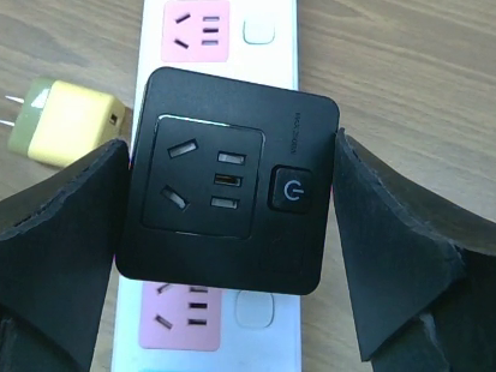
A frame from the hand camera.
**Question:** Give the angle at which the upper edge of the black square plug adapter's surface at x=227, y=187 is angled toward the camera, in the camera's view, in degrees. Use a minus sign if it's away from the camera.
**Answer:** -1

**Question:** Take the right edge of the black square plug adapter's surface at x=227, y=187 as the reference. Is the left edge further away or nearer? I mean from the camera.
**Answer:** nearer

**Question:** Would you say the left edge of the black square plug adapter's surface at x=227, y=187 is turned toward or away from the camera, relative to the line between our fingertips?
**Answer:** toward

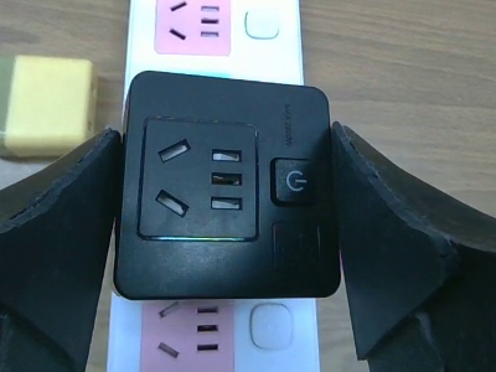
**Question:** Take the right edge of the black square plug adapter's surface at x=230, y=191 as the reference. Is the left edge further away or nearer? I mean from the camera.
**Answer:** nearer

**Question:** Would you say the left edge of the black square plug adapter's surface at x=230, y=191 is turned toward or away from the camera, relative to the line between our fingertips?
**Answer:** toward

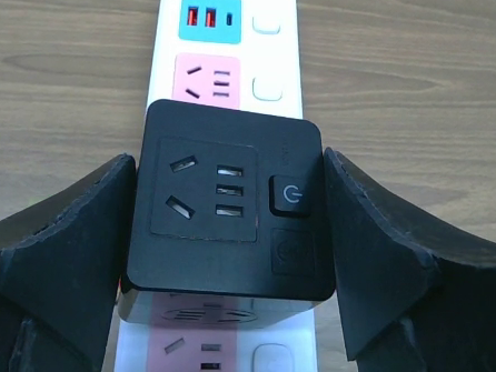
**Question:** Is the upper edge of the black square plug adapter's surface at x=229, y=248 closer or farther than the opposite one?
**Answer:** farther

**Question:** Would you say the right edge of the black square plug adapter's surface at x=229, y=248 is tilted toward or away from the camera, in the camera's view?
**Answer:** away

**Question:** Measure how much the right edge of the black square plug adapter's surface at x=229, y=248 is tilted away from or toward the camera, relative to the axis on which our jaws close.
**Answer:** 16 degrees away

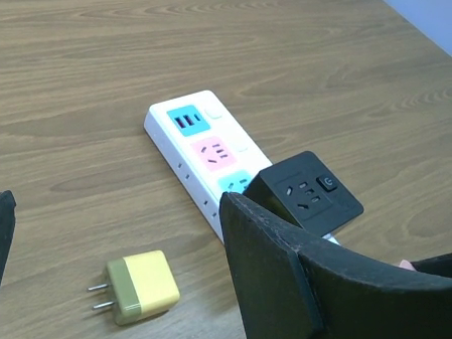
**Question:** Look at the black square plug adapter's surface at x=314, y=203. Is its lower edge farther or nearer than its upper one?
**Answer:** nearer

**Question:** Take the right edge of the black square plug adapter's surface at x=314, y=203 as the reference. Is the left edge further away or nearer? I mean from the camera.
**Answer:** nearer

